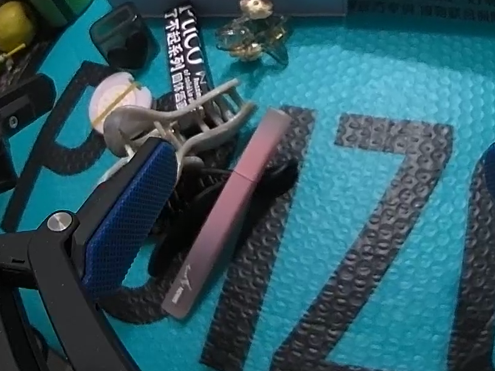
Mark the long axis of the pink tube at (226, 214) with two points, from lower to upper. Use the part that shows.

(172, 315) and (281, 111)

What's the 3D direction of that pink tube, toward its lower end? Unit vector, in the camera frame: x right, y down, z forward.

x=-0.47, y=0.88, z=0.09

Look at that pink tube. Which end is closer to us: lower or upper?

The upper end.

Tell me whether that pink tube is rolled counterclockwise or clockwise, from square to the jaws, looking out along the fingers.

Clockwise.

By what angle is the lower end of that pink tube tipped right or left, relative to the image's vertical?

28 degrees left.

